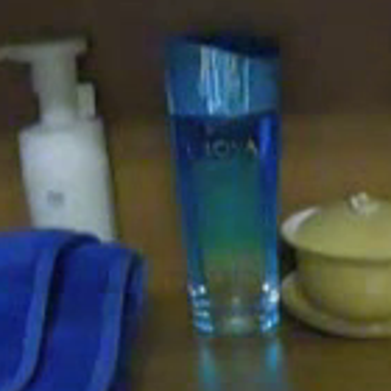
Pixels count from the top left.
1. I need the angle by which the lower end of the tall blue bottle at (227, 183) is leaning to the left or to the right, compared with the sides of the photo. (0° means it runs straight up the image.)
Right by 5 degrees.
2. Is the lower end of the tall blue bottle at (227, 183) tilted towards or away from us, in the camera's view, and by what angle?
Away by 21 degrees.
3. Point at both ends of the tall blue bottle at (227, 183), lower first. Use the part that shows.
(242, 334) and (214, 35)
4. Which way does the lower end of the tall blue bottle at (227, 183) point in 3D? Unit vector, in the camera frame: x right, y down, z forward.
[0.10, 0.93, 0.35]
